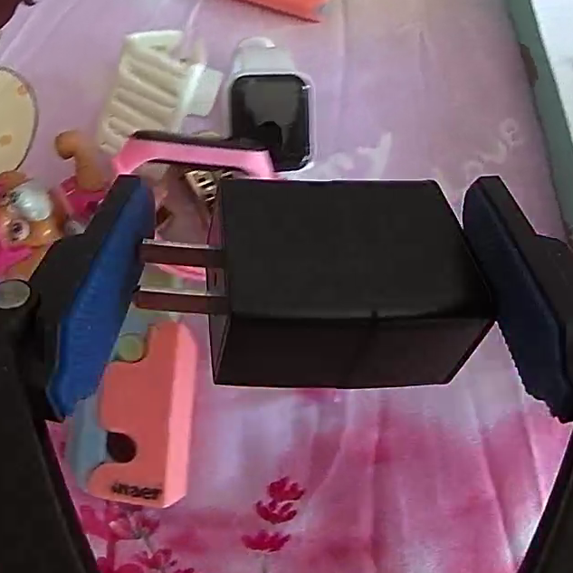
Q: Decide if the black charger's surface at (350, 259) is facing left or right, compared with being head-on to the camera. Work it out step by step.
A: Normal (right, down, forward): x=0.07, y=-0.40, z=-0.92
Result: Right
